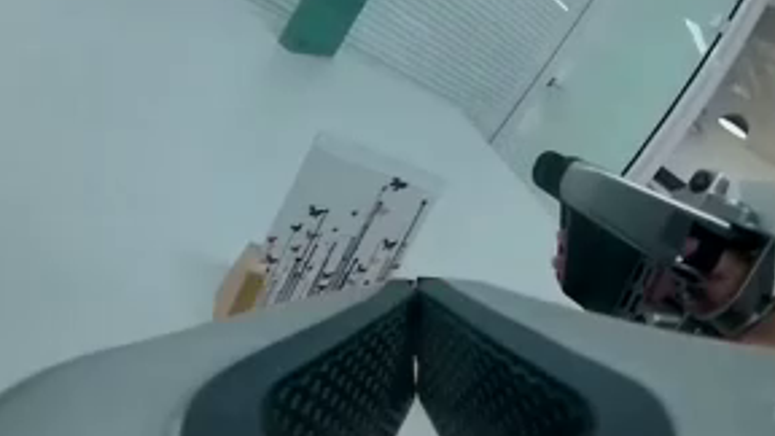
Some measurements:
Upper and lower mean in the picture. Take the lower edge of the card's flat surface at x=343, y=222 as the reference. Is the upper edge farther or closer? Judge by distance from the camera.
Closer
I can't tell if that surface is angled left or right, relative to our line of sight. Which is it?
Right
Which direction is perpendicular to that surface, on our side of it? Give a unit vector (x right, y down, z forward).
[0.38, 0.48, -0.79]
